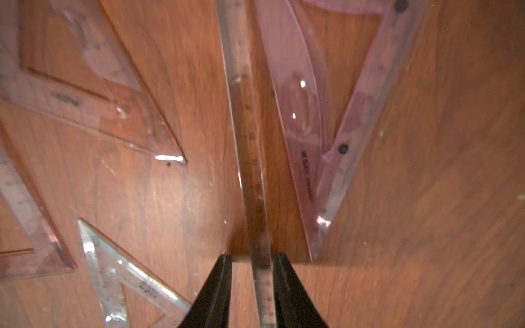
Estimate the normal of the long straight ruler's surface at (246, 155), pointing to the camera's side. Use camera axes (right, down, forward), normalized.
(-0.01, 0.32, -0.95)
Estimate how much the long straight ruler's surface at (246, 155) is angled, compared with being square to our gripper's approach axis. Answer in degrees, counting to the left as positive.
2
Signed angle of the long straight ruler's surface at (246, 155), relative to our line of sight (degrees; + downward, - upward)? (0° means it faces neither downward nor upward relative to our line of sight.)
16
